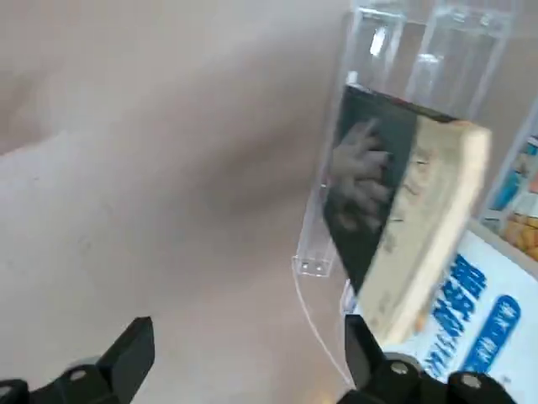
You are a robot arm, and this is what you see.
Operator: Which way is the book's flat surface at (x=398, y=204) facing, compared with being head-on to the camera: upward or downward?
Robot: up
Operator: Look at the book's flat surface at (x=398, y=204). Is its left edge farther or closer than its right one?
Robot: farther
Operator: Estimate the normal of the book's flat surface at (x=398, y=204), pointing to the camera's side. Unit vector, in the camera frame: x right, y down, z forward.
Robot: [-0.99, -0.08, -0.14]
